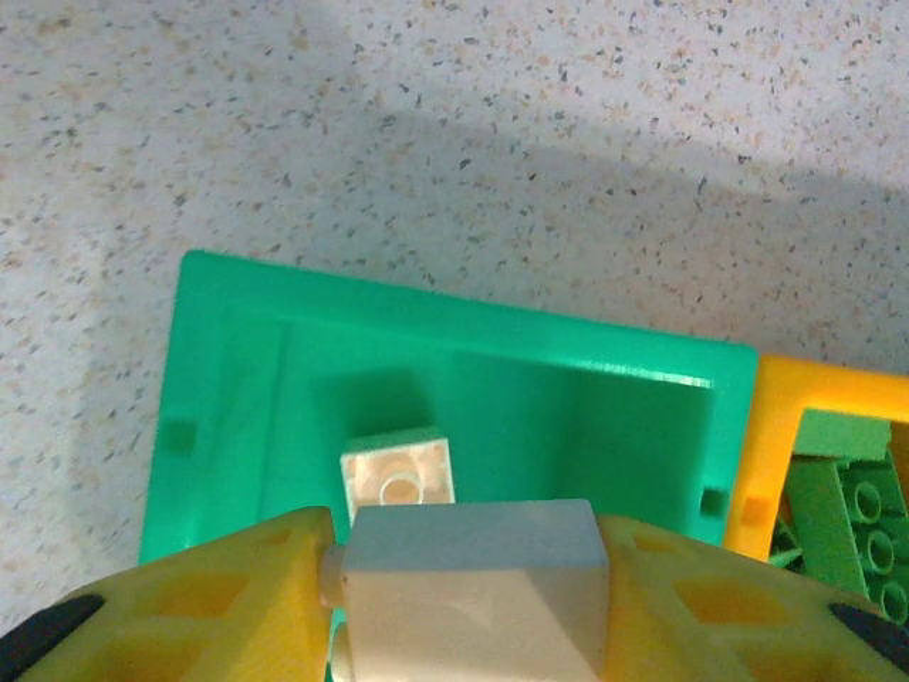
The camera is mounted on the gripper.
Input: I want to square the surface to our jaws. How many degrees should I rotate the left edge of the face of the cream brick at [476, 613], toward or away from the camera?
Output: turn it 1° away from the camera
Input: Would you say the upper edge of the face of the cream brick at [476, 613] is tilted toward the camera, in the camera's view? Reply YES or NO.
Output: YES
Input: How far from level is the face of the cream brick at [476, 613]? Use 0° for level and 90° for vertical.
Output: 16°
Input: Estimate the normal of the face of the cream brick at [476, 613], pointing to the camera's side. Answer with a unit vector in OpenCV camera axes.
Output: (-0.01, 0.30, -0.95)
